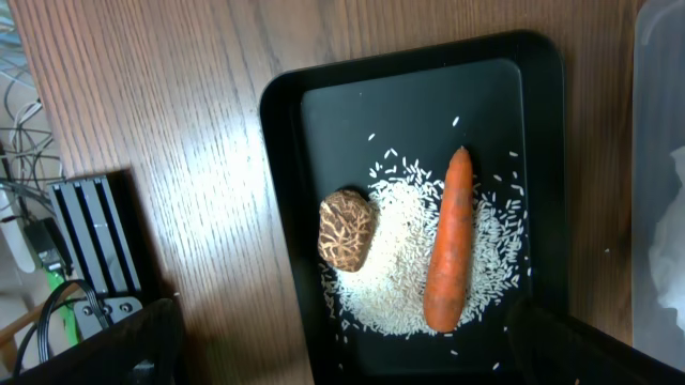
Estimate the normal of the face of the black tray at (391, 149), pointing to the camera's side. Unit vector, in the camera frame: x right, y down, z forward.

(-0.14, 0.24, -0.96)

